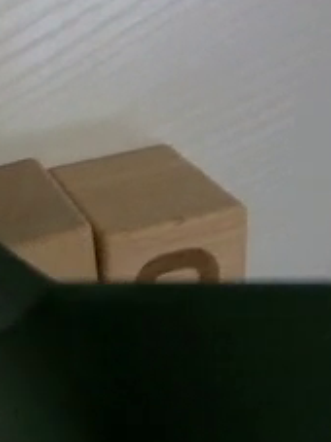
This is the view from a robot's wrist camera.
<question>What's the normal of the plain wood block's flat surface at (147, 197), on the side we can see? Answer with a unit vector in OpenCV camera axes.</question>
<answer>[0.06, -0.82, -0.57]</answer>
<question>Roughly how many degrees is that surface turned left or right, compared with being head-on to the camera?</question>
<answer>right by 5°</answer>
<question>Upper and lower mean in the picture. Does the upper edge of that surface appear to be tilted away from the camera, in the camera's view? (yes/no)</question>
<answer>yes</answer>
